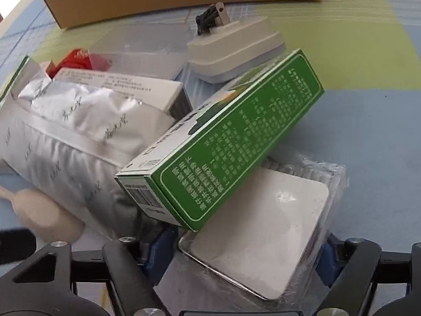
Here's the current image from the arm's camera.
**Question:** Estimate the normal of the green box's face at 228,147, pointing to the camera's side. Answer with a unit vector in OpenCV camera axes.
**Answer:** (0.45, -0.06, -0.89)

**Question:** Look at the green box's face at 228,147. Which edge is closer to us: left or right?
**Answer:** The left edge.

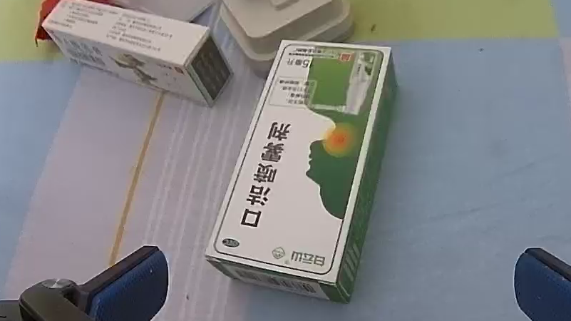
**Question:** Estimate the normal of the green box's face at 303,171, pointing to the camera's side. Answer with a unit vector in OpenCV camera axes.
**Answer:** (-0.23, -0.43, -0.87)

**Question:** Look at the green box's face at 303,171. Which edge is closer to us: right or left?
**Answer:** The right edge.

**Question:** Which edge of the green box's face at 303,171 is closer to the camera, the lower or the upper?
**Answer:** The lower edge.

